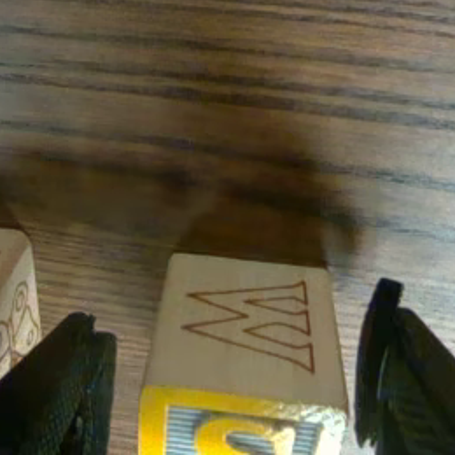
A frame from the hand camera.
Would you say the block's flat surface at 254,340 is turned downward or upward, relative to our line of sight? up
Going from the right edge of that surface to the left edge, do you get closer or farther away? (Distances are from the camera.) closer
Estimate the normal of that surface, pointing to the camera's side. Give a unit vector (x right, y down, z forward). [0.10, -0.78, -0.61]
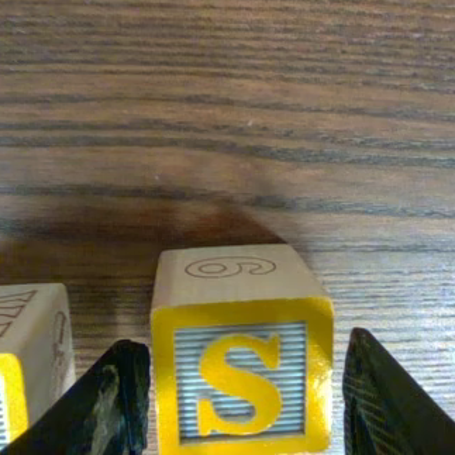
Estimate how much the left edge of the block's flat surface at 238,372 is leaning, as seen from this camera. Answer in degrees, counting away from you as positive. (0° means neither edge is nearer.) -7
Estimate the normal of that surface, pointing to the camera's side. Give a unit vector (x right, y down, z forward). [0.08, 0.23, -0.97]
